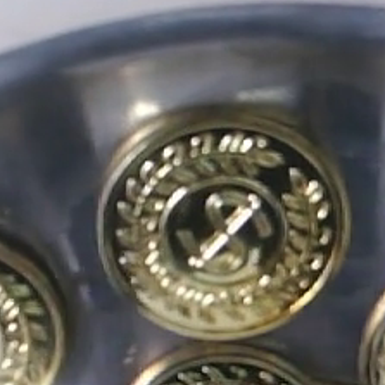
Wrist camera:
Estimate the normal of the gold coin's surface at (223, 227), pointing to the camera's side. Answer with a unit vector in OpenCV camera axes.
[0.00, 0.31, -0.95]

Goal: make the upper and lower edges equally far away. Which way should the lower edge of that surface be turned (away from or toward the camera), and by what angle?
turn it toward the camera by 21°

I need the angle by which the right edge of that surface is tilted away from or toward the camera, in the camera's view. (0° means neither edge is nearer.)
away by 2°

